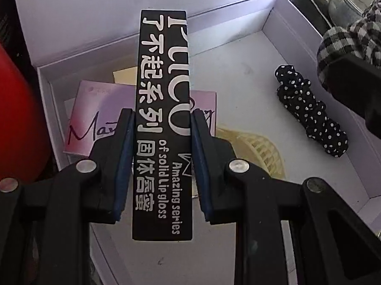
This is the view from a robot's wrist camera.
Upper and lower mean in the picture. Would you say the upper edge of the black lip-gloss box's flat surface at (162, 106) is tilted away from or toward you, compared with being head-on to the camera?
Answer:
Away.
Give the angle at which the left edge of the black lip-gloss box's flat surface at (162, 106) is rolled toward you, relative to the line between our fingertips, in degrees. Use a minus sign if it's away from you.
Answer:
1
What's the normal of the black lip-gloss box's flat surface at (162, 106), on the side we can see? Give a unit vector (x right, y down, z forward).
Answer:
x=0.14, y=-0.15, z=-0.98
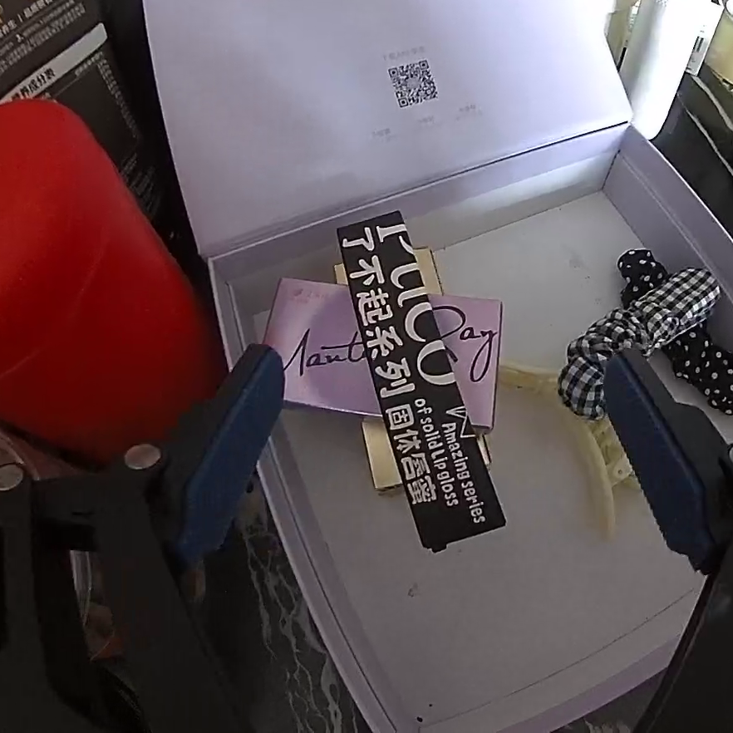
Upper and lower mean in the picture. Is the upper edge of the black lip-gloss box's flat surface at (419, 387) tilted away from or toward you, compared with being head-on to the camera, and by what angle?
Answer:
Away by 16°.
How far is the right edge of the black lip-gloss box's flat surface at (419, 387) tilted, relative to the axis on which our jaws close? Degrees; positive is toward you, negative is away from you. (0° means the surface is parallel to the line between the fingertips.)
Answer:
1
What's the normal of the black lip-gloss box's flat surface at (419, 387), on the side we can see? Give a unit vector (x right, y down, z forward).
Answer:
x=-0.13, y=-0.31, z=-0.94
